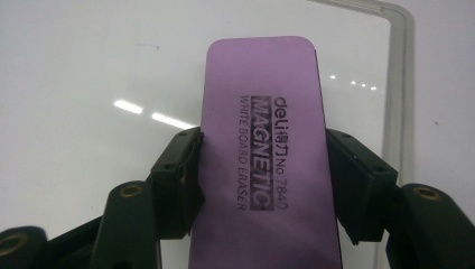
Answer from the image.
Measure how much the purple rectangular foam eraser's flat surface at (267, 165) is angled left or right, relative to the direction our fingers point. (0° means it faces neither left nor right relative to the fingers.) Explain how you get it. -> Normal (right, down, forward): [-0.09, -0.32, -0.94]
Fingers: [-0.01, -0.31, 0.95]
Result: 7 degrees left
